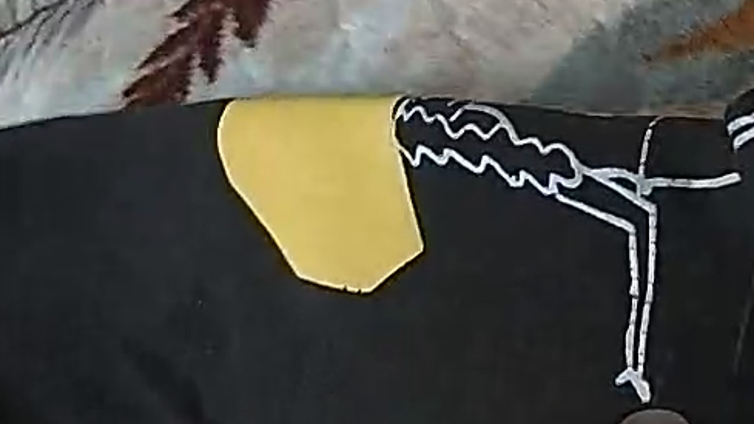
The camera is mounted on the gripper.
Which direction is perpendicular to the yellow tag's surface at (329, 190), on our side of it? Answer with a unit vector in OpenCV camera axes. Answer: x=-0.61, y=-0.29, z=-0.74
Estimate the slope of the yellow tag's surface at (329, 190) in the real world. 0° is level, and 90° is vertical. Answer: 2°
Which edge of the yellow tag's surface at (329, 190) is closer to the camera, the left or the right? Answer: The right edge
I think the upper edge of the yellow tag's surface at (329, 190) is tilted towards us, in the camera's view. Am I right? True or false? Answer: False
